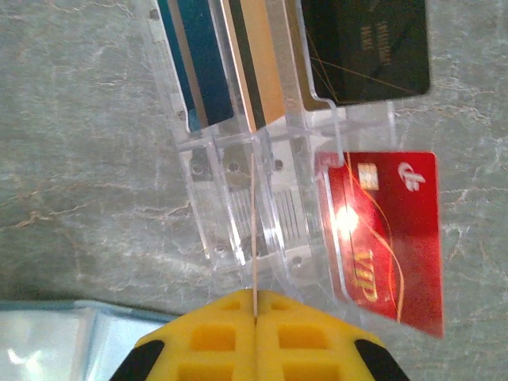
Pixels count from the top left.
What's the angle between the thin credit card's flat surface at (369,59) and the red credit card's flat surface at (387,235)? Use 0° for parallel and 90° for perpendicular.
1°

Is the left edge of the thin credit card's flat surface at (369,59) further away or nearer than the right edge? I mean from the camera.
Further away

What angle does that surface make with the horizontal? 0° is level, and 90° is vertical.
54°

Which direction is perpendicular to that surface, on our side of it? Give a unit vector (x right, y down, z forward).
(-0.74, 0.34, -0.59)

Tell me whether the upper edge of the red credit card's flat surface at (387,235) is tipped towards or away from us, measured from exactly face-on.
Towards us

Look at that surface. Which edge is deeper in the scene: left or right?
The left edge

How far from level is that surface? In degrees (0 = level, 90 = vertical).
53°

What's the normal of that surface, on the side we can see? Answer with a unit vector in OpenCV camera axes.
(-0.73, 0.35, -0.59)

